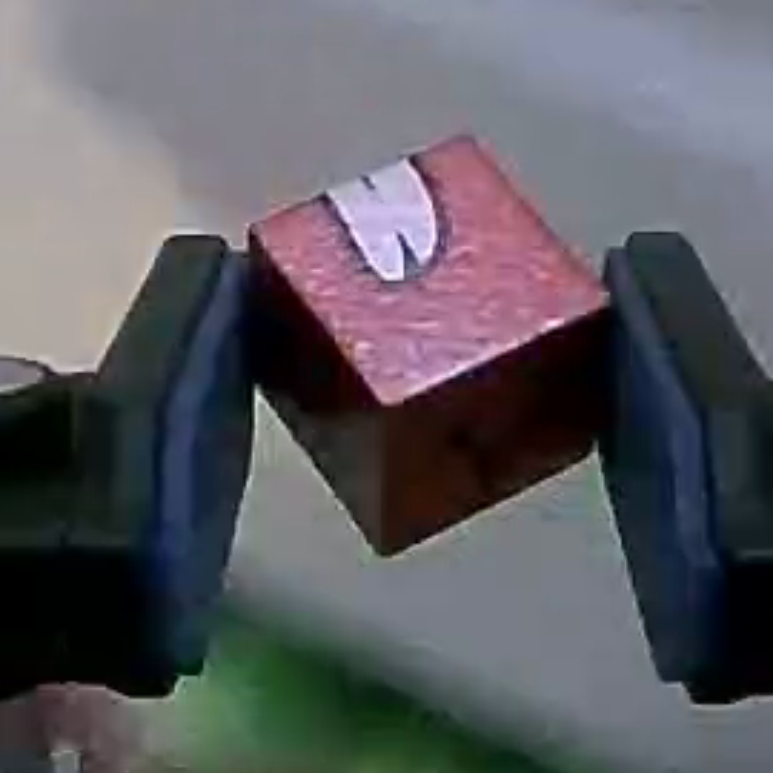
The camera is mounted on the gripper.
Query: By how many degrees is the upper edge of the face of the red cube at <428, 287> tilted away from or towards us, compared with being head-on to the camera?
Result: 47 degrees away
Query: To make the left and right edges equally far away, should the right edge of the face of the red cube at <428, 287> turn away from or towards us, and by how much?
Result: turn it 4 degrees away from us
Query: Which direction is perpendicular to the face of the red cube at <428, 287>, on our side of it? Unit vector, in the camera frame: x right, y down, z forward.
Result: [-0.06, -0.70, -0.71]
